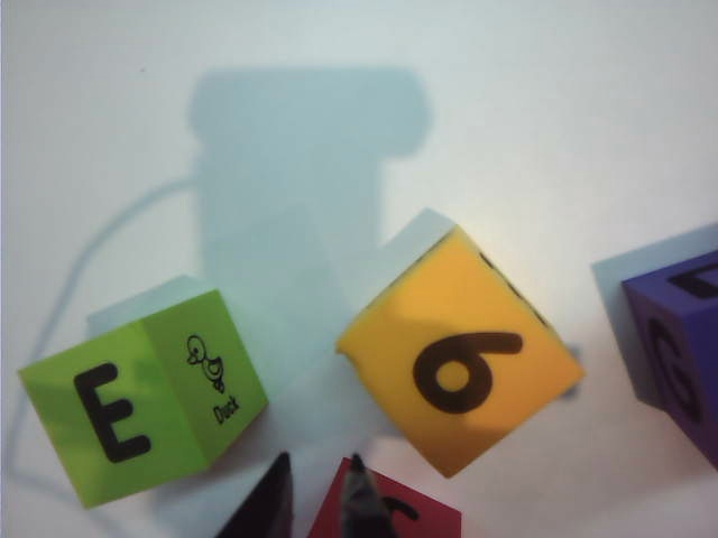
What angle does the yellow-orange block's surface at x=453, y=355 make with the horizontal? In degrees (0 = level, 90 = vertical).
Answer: 4°
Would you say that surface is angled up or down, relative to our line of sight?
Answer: down
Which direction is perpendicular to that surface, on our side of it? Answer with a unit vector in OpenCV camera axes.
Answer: x=-0.18, y=0.10, z=-0.98
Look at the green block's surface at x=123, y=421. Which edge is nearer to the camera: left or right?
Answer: right
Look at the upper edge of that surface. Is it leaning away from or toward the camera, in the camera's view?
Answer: toward
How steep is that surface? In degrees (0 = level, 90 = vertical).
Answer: 1°
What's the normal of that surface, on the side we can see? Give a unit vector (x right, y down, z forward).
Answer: x=-0.19, y=0.16, z=-0.97
